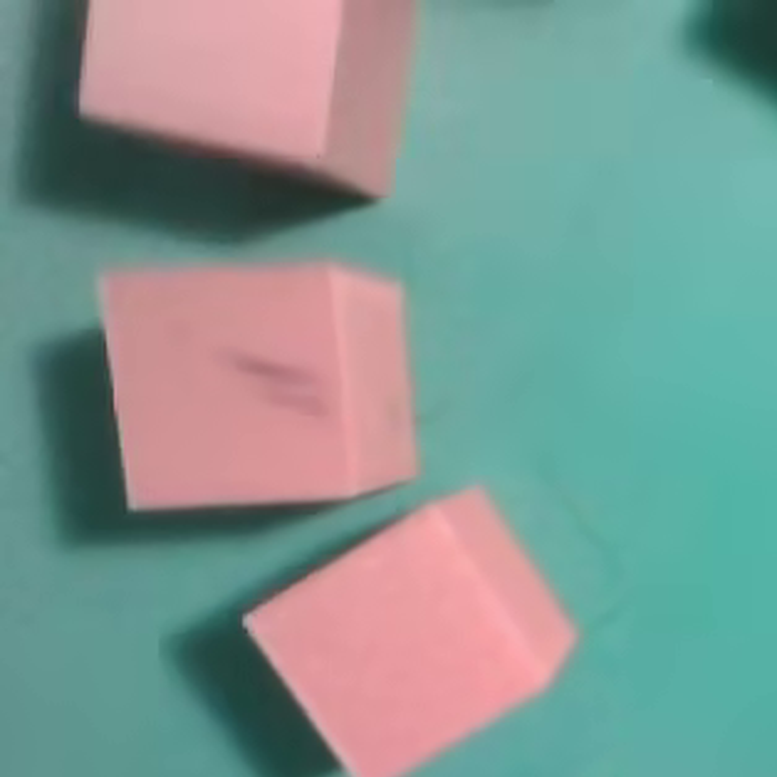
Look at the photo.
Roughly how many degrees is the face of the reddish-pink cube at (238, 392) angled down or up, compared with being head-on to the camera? 4° down.
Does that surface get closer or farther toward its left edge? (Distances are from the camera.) Farther.
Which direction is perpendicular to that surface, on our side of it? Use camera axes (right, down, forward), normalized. [-0.28, 0.06, -0.96]
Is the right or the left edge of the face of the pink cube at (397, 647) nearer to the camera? The right edge.
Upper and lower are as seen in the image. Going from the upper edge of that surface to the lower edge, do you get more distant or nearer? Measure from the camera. More distant.
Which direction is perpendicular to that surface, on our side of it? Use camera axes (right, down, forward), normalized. [-0.22, 0.09, -0.97]
